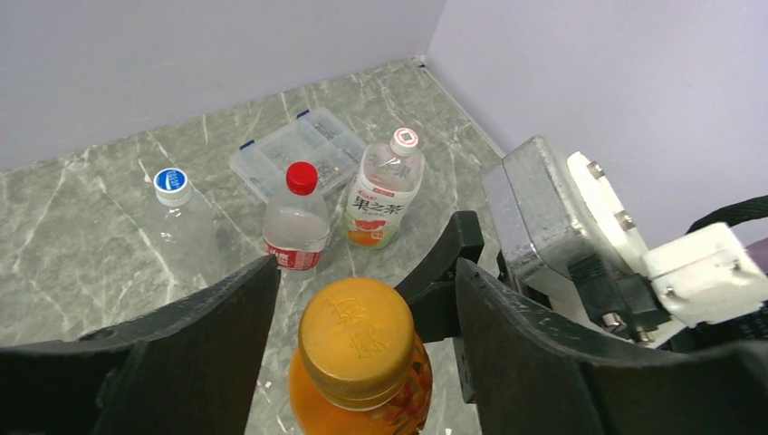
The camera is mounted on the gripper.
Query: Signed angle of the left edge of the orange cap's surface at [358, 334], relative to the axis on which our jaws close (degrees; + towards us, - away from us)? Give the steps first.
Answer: Normal (right, down, forward): (0.06, -0.56, -0.83)
Line between the fingertips: (1.00, 0.01, 0.00)
Result: 3
